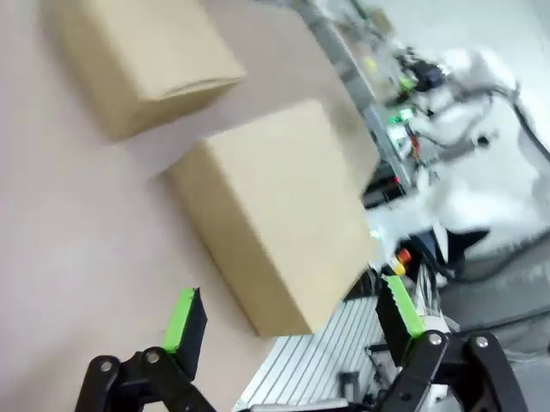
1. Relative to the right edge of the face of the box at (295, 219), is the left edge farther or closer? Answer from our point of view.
closer
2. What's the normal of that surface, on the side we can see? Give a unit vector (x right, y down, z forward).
[0.72, -0.27, -0.64]
